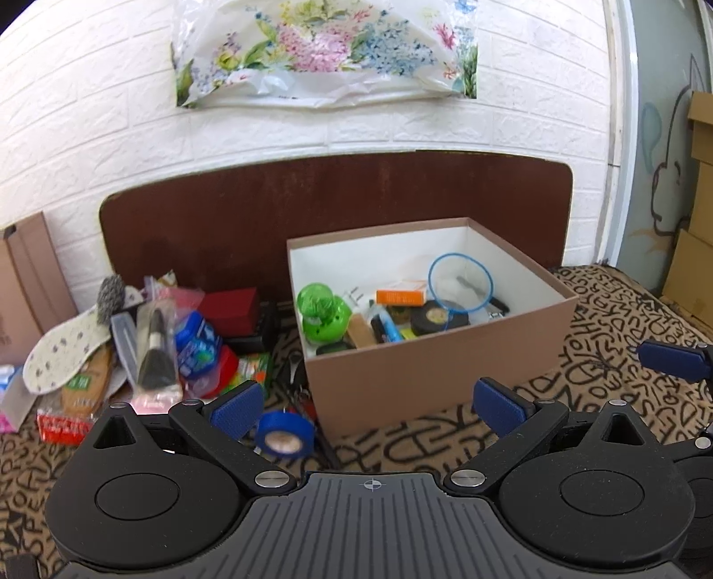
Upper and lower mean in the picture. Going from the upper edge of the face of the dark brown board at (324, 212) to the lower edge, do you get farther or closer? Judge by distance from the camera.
farther
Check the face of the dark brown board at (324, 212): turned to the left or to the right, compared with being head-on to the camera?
right
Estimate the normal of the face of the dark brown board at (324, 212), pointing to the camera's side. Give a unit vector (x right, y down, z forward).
[0.23, 0.42, -0.88]
